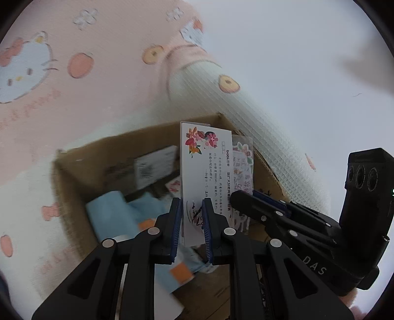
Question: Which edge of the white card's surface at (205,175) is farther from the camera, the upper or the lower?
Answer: upper

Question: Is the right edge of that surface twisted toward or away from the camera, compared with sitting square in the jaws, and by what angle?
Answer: away by 23°

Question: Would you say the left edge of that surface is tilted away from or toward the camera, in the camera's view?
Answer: toward

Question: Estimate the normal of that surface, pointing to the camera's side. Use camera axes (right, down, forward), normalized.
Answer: x=0.41, y=-0.22, z=-0.88

